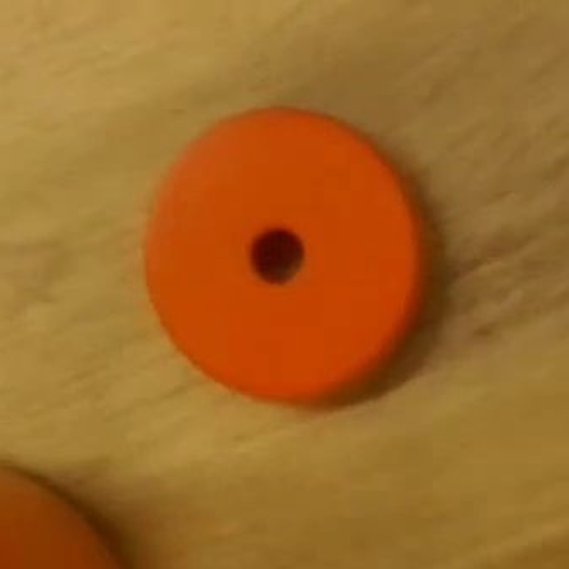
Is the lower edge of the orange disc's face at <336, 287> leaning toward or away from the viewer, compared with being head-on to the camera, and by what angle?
1° toward
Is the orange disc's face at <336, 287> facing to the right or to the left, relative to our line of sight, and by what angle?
8° left
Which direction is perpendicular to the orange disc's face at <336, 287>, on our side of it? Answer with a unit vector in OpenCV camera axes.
[-0.19, -0.01, -0.98]
